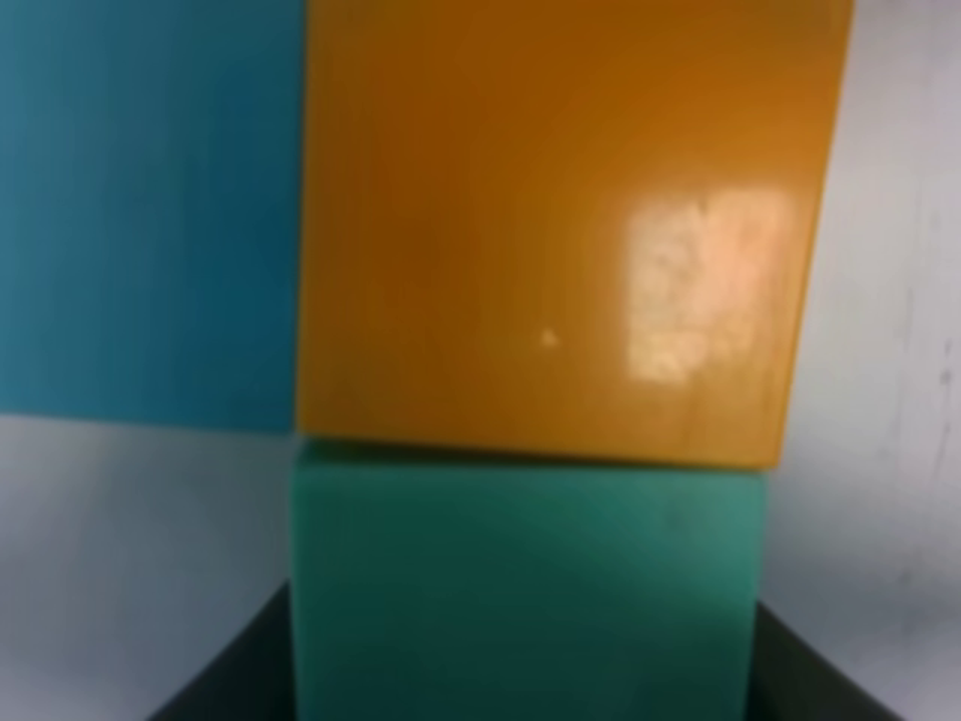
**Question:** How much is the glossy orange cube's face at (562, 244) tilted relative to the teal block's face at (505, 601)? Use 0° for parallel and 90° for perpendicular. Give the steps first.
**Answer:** Normal (right, down, forward): [0.00, 0.21, -0.98]
Other normal: [0.02, 0.22, -0.98]
Result: 1 degree

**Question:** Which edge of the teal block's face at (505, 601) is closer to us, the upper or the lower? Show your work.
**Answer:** Normal (right, down, forward): [0.02, 0.22, -0.98]
Result: upper

